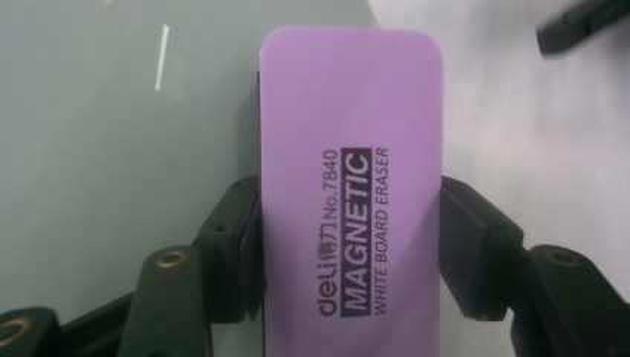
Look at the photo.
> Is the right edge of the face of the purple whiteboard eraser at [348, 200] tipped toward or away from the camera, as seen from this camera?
away from the camera
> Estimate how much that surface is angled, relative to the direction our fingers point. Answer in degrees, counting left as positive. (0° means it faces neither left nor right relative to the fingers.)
-6
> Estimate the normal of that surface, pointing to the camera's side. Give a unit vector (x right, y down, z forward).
[0.10, -0.02, -0.99]
